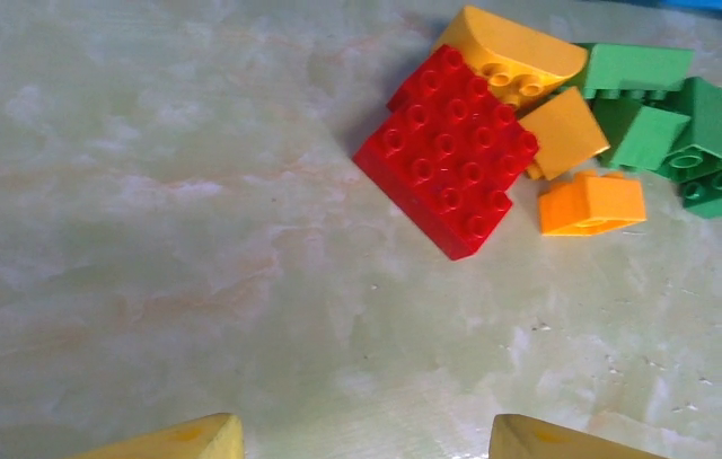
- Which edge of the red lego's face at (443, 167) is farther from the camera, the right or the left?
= The right edge
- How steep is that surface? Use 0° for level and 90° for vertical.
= 1 degree
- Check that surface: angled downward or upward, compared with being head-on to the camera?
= Upward
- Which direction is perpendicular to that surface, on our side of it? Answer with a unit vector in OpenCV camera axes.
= [0.29, -0.23, -0.93]
